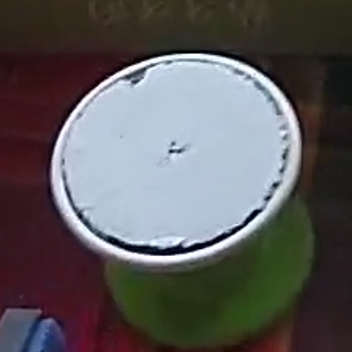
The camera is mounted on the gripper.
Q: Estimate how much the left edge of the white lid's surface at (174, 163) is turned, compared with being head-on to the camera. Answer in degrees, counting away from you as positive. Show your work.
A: Normal (right, down, forward): [-0.18, -0.51, -0.84]
Result: 13
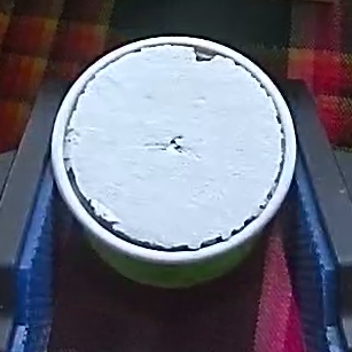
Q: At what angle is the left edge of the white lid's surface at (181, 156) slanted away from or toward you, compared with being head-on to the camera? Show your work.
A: Normal (right, down, forward): [0.02, -0.29, -0.96]
Result: Toward by 2 degrees.
